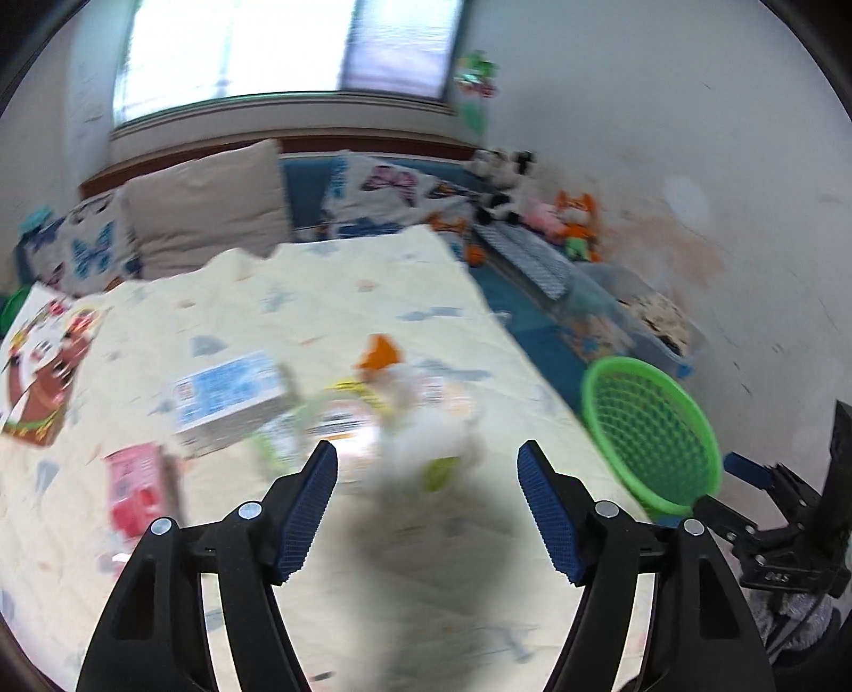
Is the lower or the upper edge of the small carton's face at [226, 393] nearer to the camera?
The lower edge.

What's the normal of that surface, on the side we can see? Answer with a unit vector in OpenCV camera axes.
(0.15, -0.75, -0.65)

